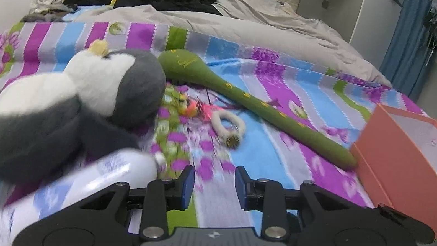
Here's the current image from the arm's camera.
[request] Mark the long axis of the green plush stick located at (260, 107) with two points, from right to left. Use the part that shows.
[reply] (354, 167) and (160, 53)
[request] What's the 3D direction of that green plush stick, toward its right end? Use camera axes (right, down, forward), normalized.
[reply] [0.79, 0.51, -0.33]
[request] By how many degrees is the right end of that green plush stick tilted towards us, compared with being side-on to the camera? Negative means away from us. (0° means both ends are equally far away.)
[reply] 16
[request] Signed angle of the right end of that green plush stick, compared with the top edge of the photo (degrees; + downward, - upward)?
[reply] 30
